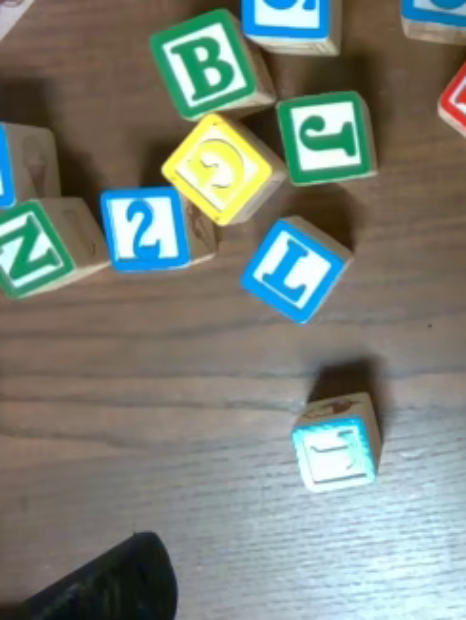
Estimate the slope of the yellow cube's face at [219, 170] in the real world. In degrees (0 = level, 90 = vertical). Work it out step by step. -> Normal (right, down, forward): x=-0.31, y=0.20, z=-0.93
Up: x=-0.30, y=0.20, z=-0.93
Result: 0°
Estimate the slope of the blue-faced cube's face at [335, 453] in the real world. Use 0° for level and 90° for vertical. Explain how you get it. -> Normal (right, down, forward): x=-0.31, y=0.22, z=-0.92
Up: x=-0.30, y=0.20, z=-0.93
Result: 2°
